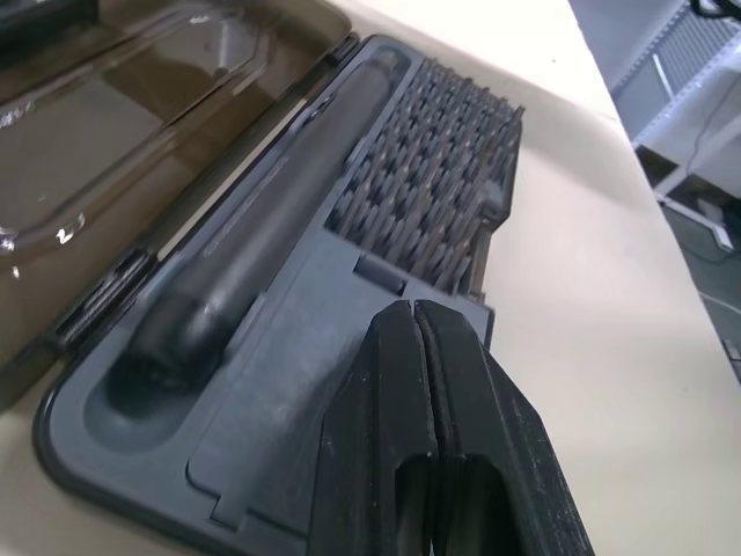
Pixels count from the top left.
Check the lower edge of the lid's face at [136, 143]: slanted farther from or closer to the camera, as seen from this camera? closer
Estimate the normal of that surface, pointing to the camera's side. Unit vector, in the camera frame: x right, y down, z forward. [0.38, -0.56, -0.74]
